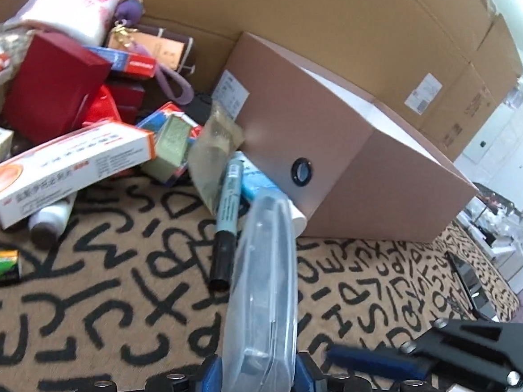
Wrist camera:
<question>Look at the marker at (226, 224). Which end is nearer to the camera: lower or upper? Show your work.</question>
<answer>Ends: lower (218, 290); upper (235, 157)
Axis, upper to lower (right, down, forward): (-0.02, 0.63, -0.78)
Result: Lower</answer>
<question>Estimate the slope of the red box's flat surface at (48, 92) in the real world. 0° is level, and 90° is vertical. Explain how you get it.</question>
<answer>Normal (right, down, forward): (-0.10, 0.35, -0.93)
Up: (0.42, -0.78, -0.45)
Result: 84°</answer>
